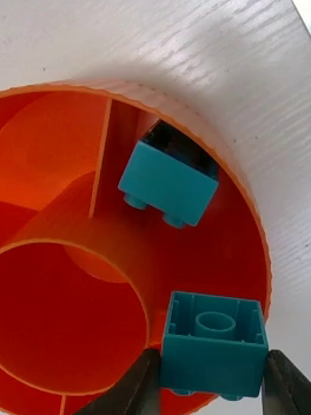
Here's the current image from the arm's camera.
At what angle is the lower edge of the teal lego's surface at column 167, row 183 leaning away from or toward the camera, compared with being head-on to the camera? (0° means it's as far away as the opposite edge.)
12 degrees away.
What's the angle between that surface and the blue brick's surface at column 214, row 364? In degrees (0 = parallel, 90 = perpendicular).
3 degrees.
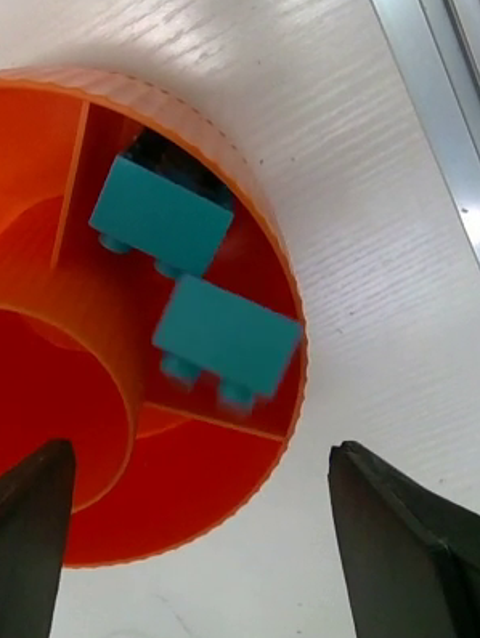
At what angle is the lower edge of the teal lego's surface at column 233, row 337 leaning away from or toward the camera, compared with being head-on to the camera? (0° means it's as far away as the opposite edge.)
15 degrees away.
